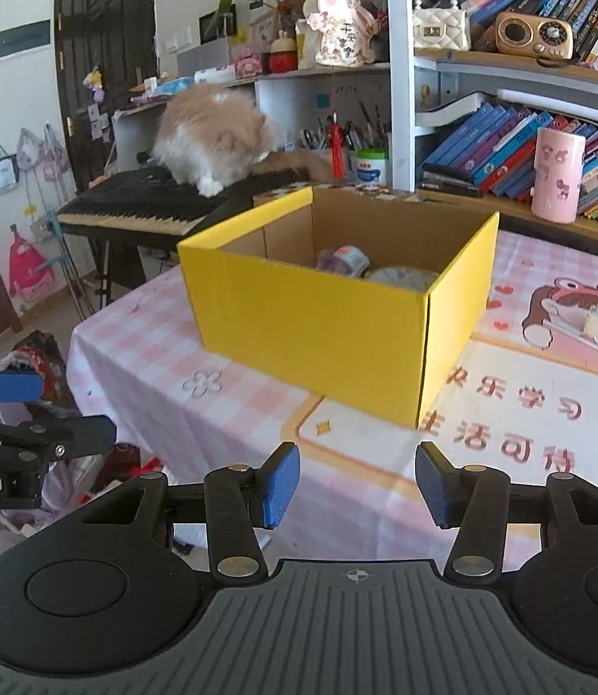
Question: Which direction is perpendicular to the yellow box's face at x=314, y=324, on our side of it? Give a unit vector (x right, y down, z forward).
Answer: (-0.58, 0.54, -0.61)

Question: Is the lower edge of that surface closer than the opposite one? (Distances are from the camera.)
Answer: no

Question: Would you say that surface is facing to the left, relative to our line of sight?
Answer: yes

